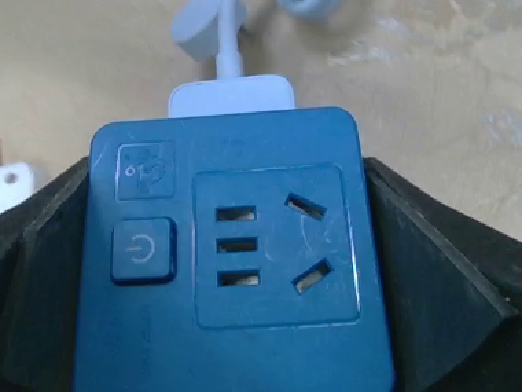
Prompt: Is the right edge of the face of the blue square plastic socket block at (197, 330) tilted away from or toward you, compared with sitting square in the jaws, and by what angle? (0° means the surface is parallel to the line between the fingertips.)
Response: 5 degrees toward.

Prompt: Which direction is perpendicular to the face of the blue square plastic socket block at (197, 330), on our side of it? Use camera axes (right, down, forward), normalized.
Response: x=-0.05, y=-0.30, z=-0.95

